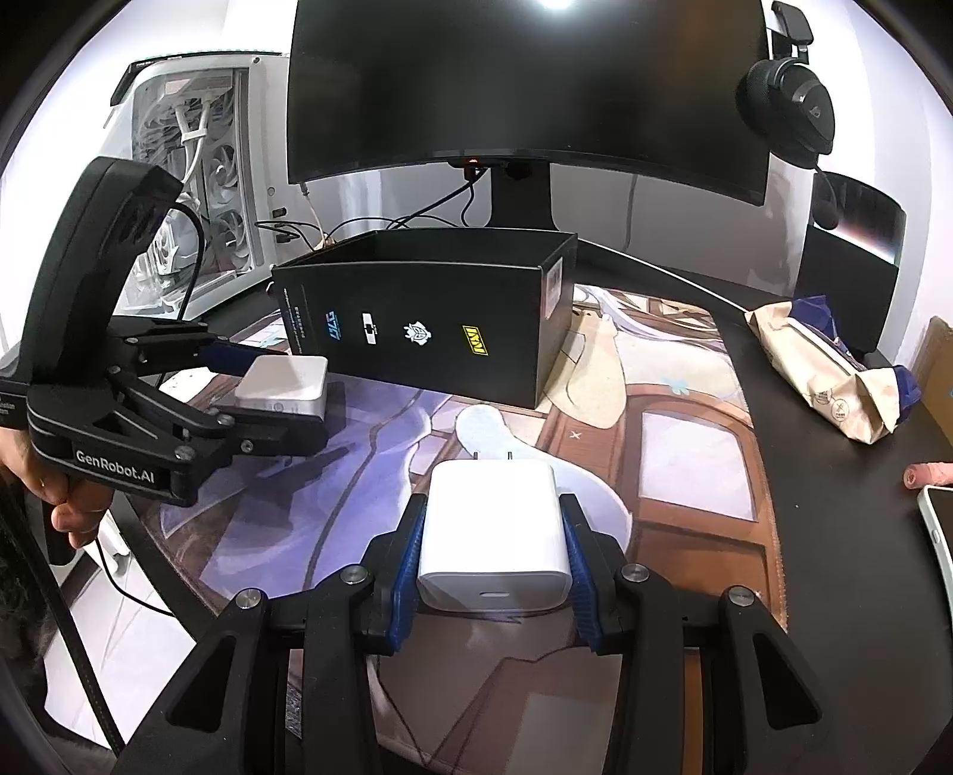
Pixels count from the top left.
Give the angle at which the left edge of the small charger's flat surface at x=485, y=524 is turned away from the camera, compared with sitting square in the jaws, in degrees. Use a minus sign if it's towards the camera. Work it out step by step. Normal (right, down, forward): (-0.04, -0.85, -0.52)
Line between the fingertips: (1.00, 0.00, -0.04)
Result: 1
